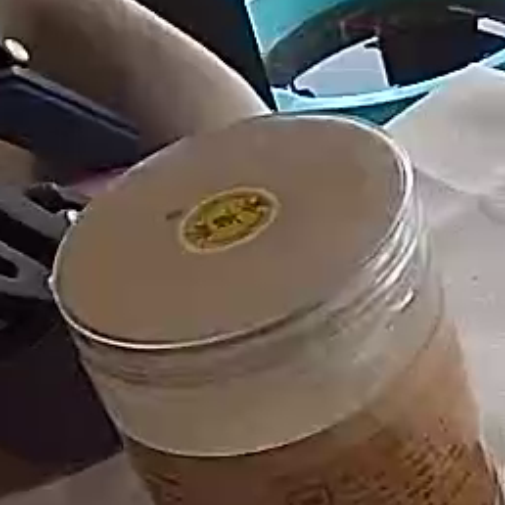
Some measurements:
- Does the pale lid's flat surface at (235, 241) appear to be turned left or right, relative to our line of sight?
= Left
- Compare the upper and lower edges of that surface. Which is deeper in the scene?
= Upper
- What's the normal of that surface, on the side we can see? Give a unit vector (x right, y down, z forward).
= [-0.30, -0.76, -0.58]
